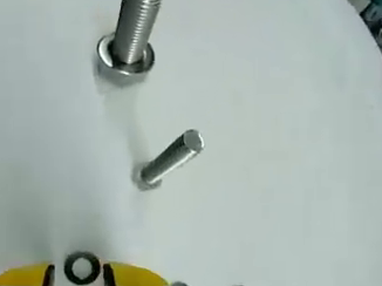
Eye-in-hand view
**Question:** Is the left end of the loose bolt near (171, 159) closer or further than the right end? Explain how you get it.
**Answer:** Ends: left (140, 182); right (200, 135)
Axis, right to left (right, down, forward): x=-0.44, y=0.35, z=0.83
Result: Further

